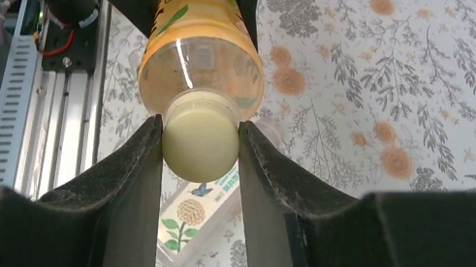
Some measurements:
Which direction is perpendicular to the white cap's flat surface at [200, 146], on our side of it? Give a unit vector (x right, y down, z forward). [0.08, 0.36, -0.93]
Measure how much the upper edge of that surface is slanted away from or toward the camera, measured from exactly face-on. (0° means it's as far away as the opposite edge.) toward by 23 degrees
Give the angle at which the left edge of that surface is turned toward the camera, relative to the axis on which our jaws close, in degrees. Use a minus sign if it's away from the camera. 0
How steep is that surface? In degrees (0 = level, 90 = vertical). 42 degrees
